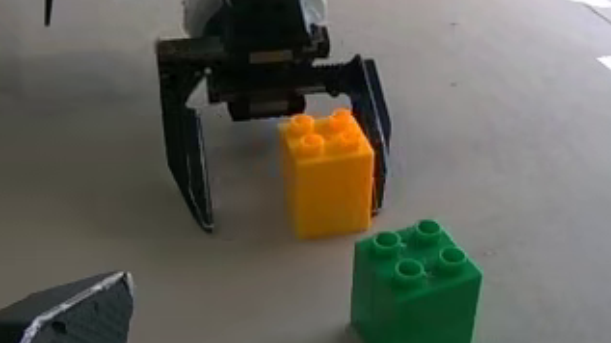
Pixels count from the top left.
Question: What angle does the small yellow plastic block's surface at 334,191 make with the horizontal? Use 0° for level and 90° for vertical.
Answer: 89 degrees

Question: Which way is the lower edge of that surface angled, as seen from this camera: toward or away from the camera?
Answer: away

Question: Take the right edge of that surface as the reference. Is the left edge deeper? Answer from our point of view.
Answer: no

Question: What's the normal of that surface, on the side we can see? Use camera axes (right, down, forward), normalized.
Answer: (0.22, 0.54, -0.81)

